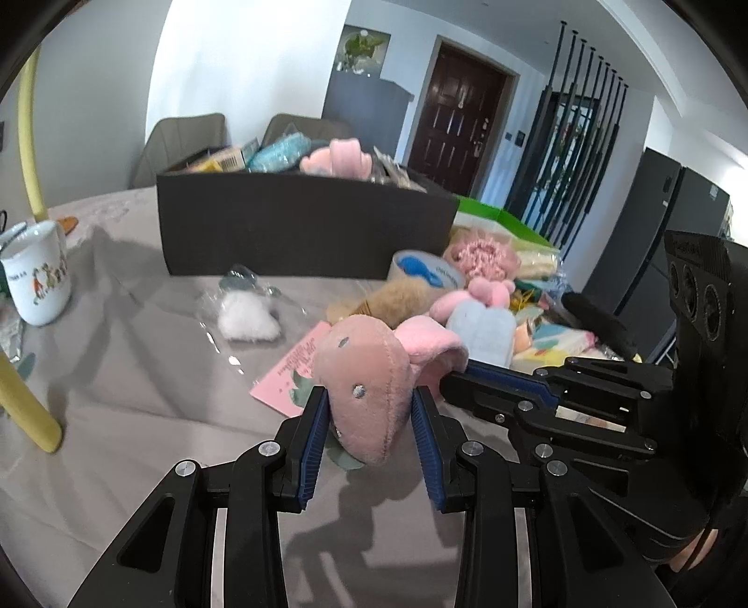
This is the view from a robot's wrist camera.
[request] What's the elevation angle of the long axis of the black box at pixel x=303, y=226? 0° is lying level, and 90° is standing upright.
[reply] 5 degrees.
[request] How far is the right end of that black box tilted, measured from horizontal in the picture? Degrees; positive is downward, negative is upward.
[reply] 0
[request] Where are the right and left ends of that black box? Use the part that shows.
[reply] x=455, y=236 and x=154, y=234
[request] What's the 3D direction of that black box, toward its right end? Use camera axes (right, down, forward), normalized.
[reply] x=0.95, y=-0.02, z=0.31
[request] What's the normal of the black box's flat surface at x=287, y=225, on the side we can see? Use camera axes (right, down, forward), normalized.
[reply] x=0.26, y=0.62, z=-0.74
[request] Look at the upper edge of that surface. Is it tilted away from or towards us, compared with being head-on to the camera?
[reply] Towards us.
